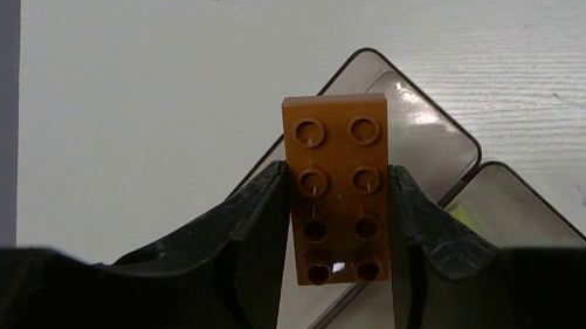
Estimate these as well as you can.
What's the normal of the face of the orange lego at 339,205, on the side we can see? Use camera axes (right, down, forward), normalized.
x=-0.13, y=0.33, z=-0.94
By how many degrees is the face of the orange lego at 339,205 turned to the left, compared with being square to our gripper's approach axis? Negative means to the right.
-1
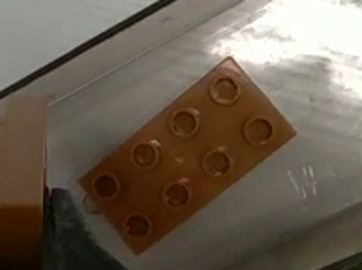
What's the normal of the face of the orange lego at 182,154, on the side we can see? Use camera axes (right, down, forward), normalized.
x=-0.09, y=0.08, z=-0.99
